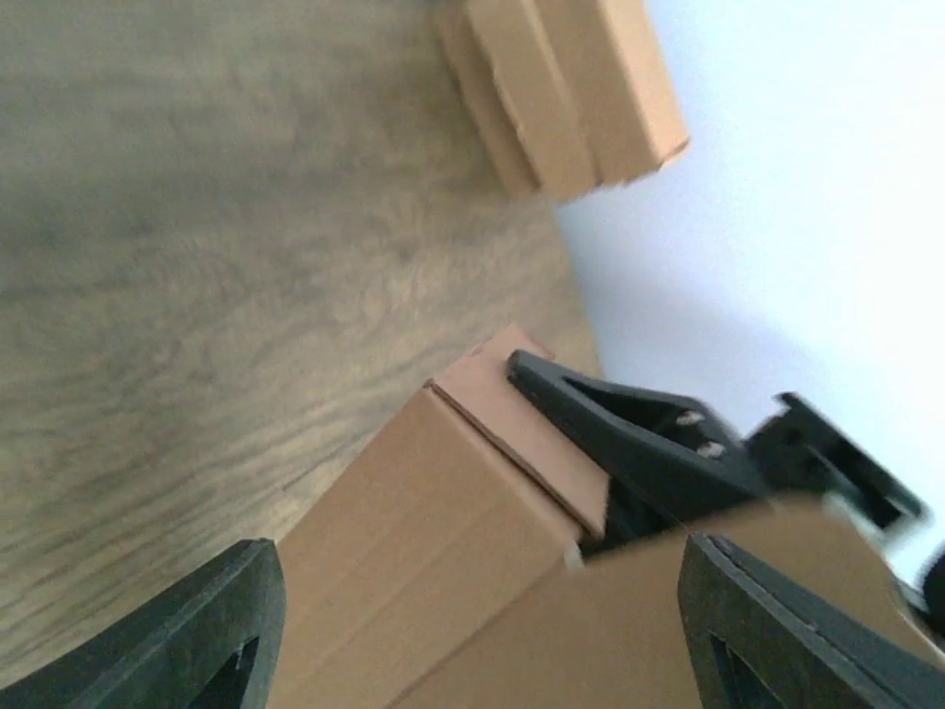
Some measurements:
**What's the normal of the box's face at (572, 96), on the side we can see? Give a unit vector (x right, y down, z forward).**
x=-0.49, y=0.51, z=-0.70

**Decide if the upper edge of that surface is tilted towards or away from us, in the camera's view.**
towards us

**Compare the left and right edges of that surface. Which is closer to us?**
the right edge

